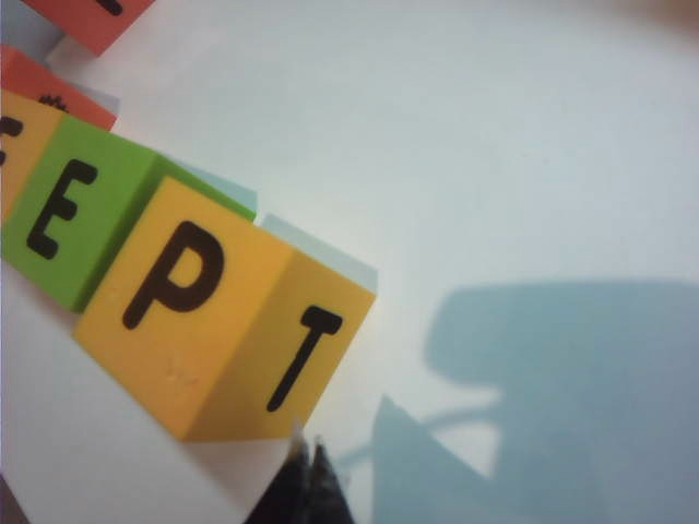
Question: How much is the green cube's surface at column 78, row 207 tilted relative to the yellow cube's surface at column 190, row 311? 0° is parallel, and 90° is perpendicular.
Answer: 0°.

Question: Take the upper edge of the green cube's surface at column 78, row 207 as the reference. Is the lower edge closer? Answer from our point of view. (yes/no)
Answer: Yes.

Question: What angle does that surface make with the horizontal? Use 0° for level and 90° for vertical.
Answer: 1°.

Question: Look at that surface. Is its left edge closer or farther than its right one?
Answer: Farther.

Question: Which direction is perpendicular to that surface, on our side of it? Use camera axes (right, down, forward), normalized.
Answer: x=-0.41, y=-0.27, z=-0.87

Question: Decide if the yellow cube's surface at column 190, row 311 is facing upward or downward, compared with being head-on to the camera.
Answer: Up.

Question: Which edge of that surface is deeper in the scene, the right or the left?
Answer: Left.

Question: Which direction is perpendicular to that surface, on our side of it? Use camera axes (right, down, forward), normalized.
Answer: x=-0.41, y=-0.27, z=-0.87

